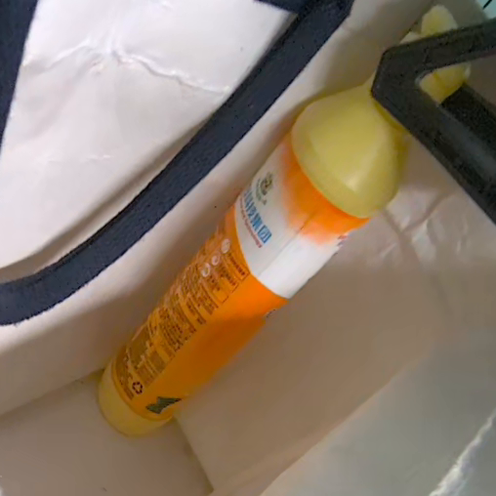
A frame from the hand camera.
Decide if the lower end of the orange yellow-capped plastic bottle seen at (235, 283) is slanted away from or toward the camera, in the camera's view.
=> Away
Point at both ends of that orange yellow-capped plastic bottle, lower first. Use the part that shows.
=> (113, 425) and (391, 103)
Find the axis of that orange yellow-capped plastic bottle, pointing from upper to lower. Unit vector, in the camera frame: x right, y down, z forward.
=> [-0.61, 0.67, 0.41]
